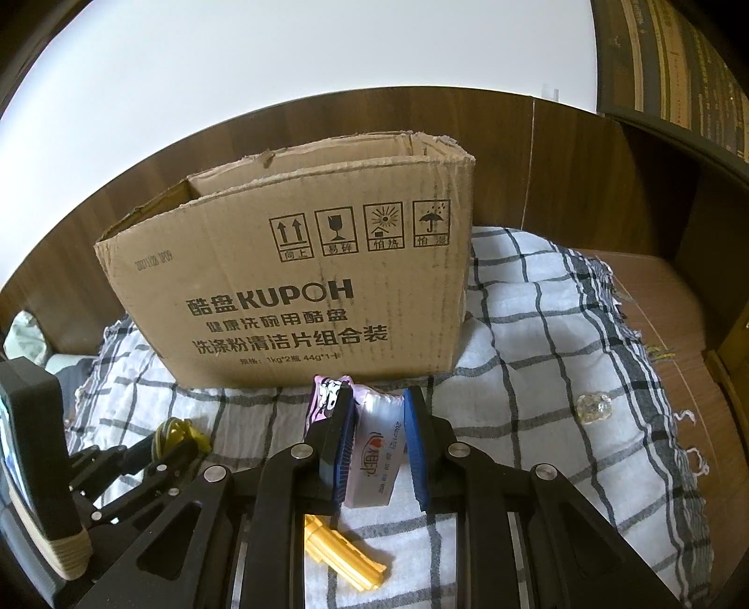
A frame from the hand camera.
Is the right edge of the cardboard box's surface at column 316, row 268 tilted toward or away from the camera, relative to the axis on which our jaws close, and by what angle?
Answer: 2 degrees away
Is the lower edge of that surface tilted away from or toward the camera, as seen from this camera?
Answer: away
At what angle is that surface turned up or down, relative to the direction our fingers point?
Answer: 29 degrees down
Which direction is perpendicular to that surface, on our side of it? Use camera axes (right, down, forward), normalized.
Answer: x=0.03, y=0.64, z=-0.77
